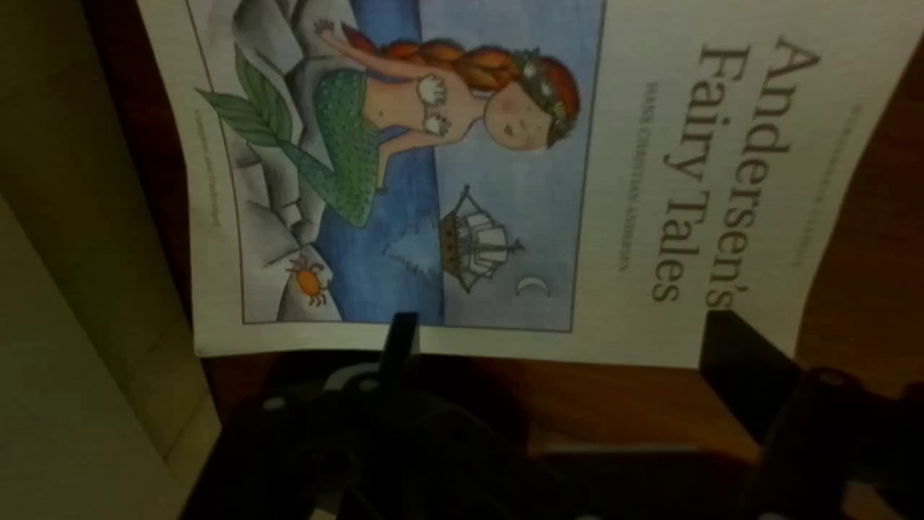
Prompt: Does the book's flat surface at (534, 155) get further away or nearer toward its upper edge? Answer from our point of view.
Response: nearer

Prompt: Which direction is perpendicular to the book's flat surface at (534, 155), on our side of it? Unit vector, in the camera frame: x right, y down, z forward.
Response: x=-0.16, y=0.51, z=-0.85

